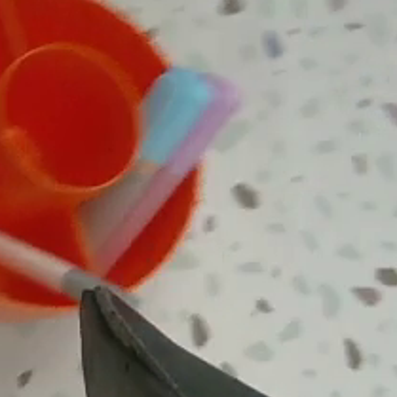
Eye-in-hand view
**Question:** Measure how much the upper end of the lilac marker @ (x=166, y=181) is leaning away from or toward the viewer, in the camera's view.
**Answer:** 13° toward.

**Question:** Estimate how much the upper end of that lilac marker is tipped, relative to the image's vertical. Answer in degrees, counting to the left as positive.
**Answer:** -38

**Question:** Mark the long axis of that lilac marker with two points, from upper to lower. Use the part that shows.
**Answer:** (x=238, y=88) and (x=97, y=271)

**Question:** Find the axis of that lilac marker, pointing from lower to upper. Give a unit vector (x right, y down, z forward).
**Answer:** (0.60, -0.77, -0.22)

